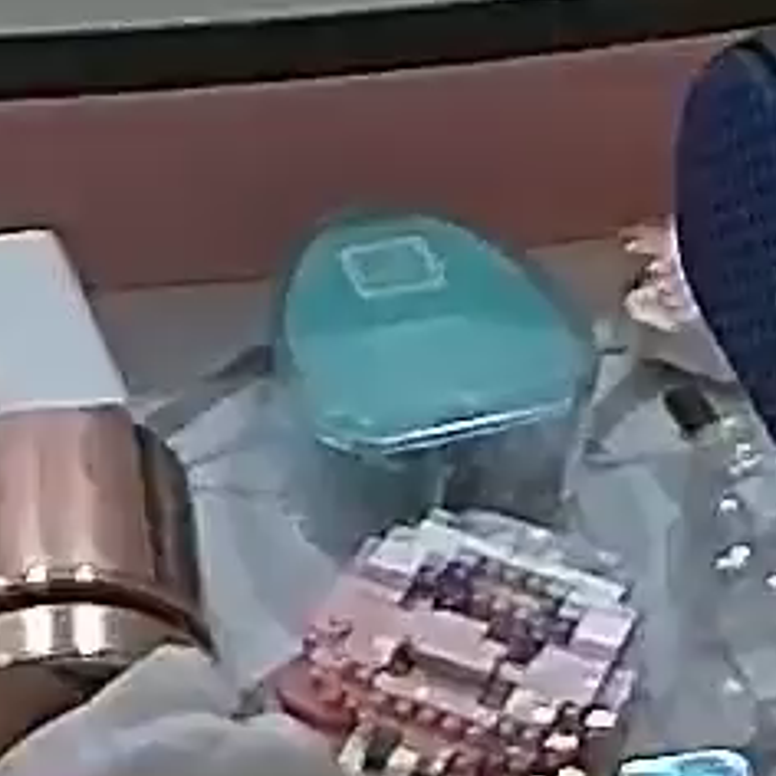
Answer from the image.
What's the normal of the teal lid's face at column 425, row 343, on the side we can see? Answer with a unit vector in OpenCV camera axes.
[0.05, -0.77, -0.64]
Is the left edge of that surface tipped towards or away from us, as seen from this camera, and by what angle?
5° towards
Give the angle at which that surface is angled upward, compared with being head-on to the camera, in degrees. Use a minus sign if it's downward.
51
